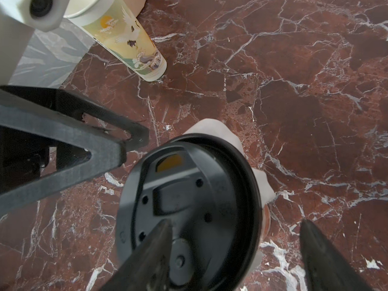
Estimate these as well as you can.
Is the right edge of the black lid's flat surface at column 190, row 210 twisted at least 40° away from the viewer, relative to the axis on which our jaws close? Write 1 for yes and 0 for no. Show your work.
Normal (right, down, forward): [-0.44, -0.20, -0.88]
Line between the fingertips: [0.98, 0.02, -0.20]
Result: 0

